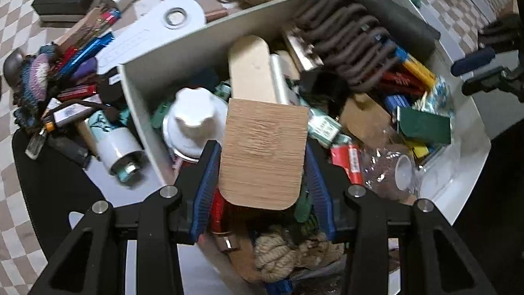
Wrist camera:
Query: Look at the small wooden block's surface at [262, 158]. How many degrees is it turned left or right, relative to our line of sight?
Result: 0°
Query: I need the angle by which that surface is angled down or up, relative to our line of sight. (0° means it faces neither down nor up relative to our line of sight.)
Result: down by 6°
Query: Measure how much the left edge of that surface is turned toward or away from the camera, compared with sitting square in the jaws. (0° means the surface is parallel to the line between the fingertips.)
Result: away from the camera by 1°
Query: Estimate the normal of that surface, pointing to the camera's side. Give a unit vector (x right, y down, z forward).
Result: x=0.00, y=0.06, z=-1.00
